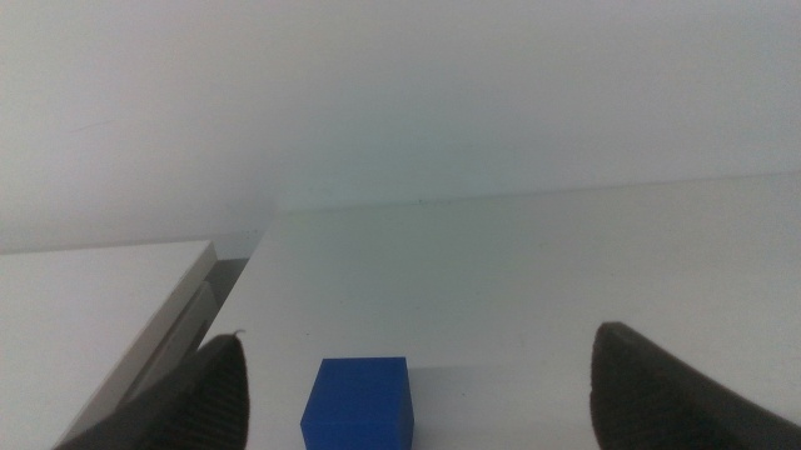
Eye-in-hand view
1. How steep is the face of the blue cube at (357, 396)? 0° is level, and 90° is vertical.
2°
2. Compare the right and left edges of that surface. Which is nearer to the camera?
Right
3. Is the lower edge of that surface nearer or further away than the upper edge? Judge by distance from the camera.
Nearer
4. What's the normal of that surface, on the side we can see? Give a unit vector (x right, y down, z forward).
x=-0.12, y=-0.87, z=-0.49
